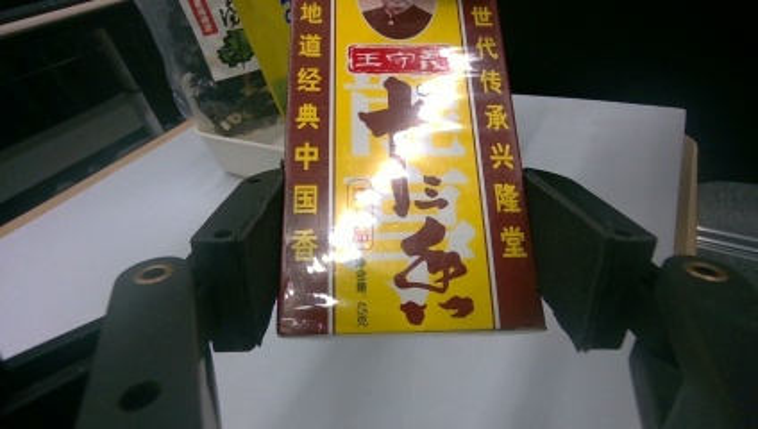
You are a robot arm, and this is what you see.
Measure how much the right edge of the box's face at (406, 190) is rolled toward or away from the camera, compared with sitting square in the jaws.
3 deg away from the camera
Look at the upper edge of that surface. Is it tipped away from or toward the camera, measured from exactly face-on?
Away from the camera
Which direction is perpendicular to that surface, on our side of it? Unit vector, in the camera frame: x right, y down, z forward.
x=0.06, y=-0.33, z=-0.94
